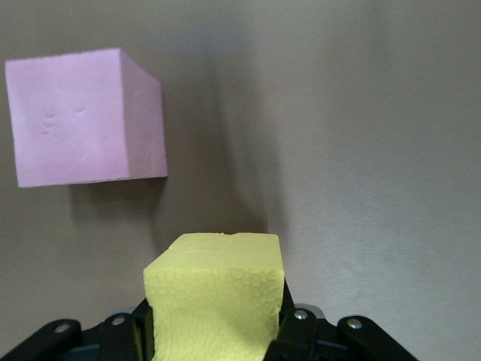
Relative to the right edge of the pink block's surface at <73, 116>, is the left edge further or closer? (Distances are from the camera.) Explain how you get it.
Normal (right, down, forward): [-0.07, 0.03, -1.00]
Result: Further.
